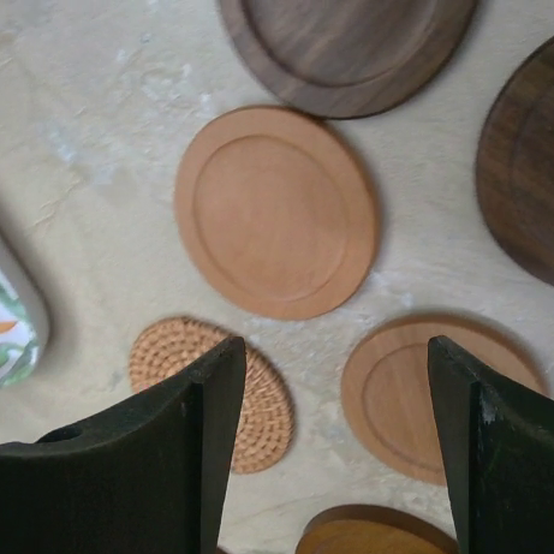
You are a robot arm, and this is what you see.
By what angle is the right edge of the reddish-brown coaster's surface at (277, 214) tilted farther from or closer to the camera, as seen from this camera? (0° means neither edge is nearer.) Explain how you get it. Normal (right, down, forward): [-0.42, 0.39, -0.82]
Result: 26° closer.
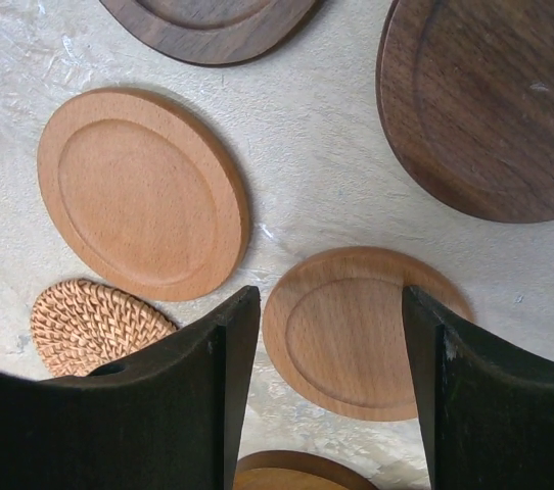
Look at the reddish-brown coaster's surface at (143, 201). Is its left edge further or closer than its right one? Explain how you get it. Normal (right, down, forward): [-0.33, 0.45, -0.83]
Result: Further.
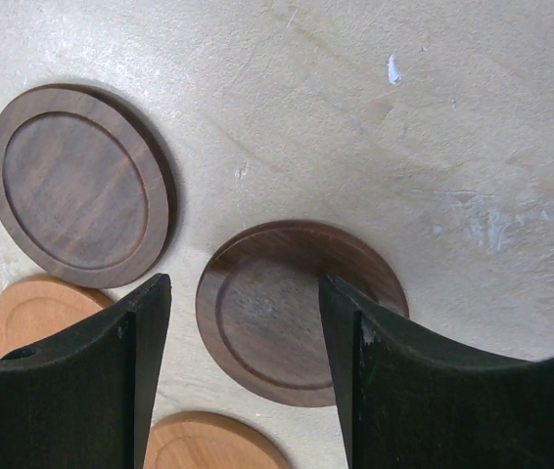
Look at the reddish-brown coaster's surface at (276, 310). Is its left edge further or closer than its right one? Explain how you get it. Normal (right, down, forward): [-0.14, 0.35, -0.93]
Result: Further.
